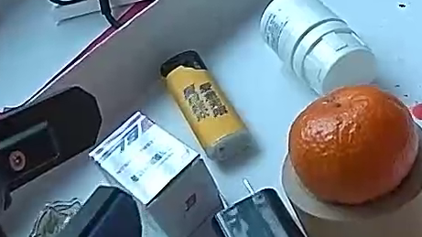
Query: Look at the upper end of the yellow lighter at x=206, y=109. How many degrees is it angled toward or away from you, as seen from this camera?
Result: Away from me by 48 degrees
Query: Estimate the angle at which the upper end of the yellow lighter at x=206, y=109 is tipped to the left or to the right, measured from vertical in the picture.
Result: To the left by 34 degrees
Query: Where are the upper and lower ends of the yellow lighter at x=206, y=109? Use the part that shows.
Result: x=173, y=57 and x=241, y=160
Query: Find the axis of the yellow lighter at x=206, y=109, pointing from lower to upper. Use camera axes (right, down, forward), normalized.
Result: [-0.38, -0.57, 0.72]
